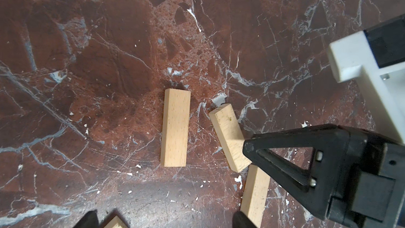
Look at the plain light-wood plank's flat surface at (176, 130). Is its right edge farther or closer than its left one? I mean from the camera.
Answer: Farther.
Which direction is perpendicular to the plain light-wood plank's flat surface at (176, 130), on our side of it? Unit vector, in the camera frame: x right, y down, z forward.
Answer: [0.51, 0.00, -0.86]
